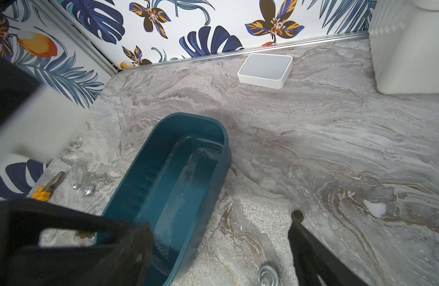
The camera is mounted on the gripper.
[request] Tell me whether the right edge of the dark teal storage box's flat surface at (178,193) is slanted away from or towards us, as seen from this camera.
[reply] towards
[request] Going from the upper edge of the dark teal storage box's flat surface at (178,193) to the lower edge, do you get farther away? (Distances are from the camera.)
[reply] nope
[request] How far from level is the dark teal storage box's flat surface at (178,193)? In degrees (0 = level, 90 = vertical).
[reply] 1 deg
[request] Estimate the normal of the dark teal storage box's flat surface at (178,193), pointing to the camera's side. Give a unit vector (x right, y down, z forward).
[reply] x=-0.34, y=-0.48, z=-0.81
